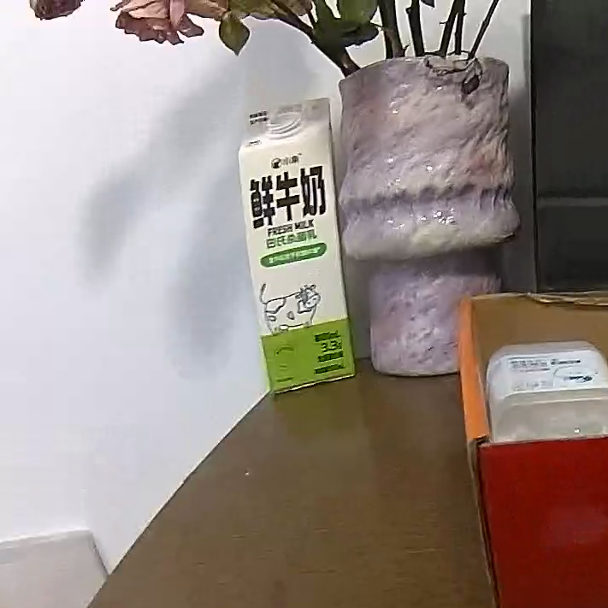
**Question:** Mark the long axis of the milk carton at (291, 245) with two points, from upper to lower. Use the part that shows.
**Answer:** (277, 106) and (316, 384)

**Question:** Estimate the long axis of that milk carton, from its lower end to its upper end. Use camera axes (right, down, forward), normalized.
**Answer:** (-0.21, -0.97, -0.11)

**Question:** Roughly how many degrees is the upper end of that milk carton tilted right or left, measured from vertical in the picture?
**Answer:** 8° left

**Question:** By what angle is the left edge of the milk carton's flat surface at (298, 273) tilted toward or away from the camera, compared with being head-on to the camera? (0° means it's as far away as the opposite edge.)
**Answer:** 6° away

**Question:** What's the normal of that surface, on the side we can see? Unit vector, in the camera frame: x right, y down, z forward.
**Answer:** (-0.09, 0.14, -0.99)

